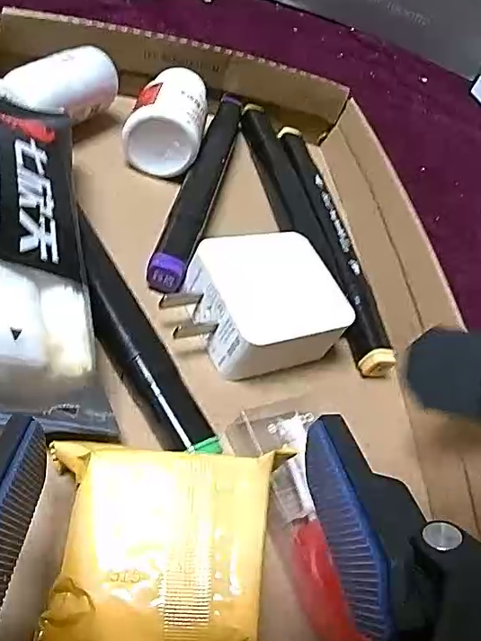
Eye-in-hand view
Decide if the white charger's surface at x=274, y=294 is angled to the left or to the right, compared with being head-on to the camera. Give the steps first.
Normal (right, down, forward): [0.40, -0.55, -0.73]
Result: Right.
